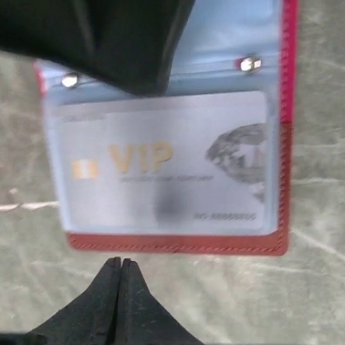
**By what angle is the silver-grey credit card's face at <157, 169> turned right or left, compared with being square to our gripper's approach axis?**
left by 16 degrees

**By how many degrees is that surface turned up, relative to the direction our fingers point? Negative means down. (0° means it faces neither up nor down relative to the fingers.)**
25

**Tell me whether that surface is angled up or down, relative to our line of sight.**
down

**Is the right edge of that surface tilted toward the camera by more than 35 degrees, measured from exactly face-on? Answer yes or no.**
no

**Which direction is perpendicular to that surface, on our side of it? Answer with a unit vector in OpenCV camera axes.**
x=-0.19, y=0.31, z=-0.93

